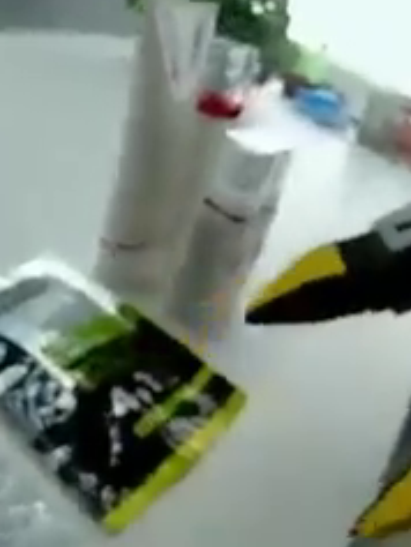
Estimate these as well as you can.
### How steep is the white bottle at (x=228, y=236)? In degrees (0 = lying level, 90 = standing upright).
86 degrees

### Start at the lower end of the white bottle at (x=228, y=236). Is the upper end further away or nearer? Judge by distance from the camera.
nearer

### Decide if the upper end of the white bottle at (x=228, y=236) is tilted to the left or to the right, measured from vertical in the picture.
to the right

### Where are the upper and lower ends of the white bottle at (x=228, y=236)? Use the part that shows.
(x=262, y=132) and (x=188, y=338)

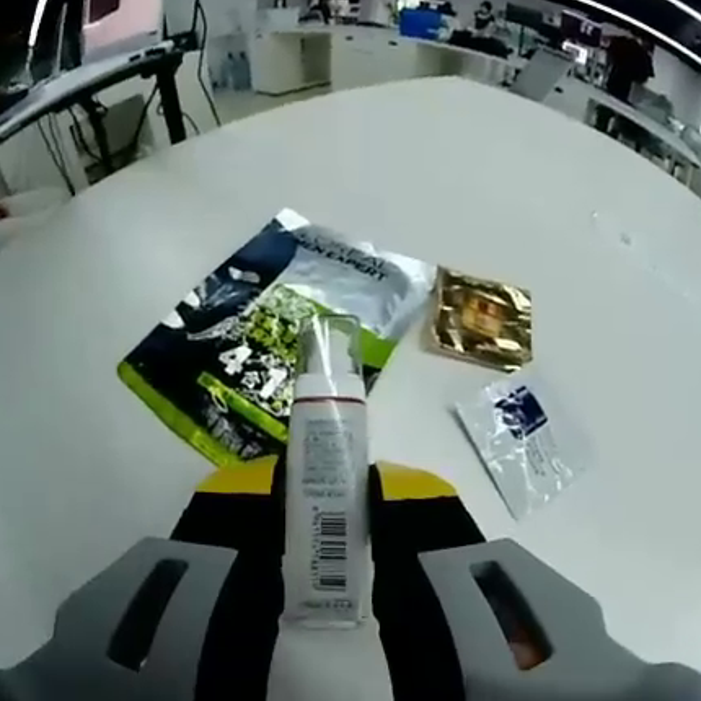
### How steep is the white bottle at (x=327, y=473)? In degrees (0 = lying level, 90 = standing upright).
1 degree

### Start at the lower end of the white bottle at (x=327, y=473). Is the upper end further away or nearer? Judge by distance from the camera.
further away

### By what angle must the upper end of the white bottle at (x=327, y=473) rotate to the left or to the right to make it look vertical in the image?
turn it 2 degrees to the left

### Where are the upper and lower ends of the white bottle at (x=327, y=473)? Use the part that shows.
(x=332, y=315) and (x=323, y=628)

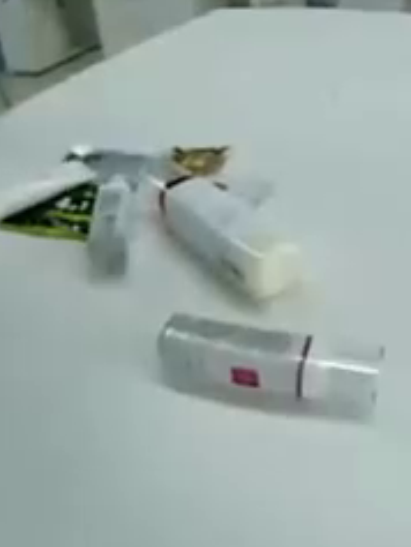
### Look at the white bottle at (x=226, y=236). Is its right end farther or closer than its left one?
closer

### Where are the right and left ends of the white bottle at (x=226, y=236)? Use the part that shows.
(x=288, y=289) and (x=163, y=181)

